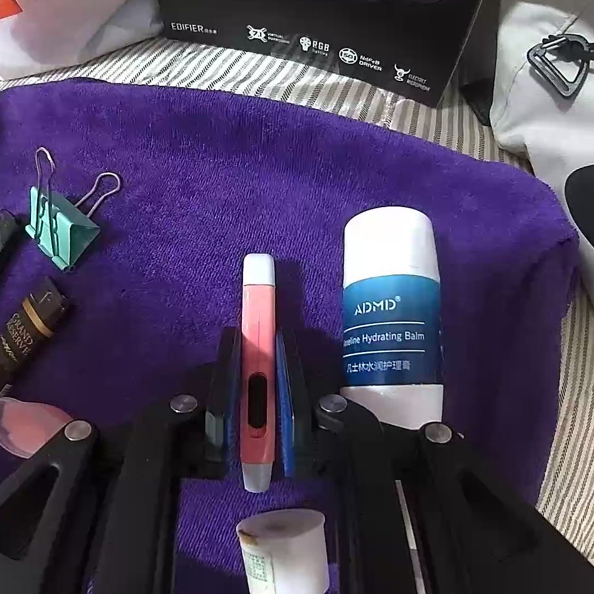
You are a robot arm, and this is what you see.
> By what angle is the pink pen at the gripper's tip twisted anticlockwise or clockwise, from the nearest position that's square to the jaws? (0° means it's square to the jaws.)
0 deg
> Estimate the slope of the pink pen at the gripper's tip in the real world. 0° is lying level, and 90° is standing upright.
1 deg
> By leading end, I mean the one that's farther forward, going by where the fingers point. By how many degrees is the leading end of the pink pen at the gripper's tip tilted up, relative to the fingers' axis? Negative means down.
53
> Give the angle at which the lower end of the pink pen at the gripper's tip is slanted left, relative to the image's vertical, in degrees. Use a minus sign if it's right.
0
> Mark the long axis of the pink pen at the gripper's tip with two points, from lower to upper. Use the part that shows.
column 258, row 492 and column 258, row 253
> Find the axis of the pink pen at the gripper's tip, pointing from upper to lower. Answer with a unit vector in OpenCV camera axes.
(0.04, 0.97, -0.25)
